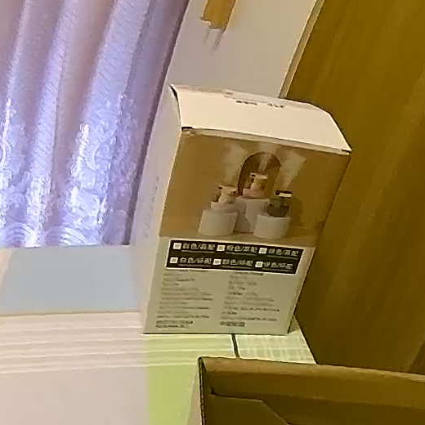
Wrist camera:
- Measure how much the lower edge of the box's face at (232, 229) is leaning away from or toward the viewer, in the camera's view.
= away from the viewer by 28°
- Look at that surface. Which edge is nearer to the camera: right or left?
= the left edge
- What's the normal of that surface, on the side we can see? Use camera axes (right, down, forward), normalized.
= x=0.15, y=0.44, z=-0.89
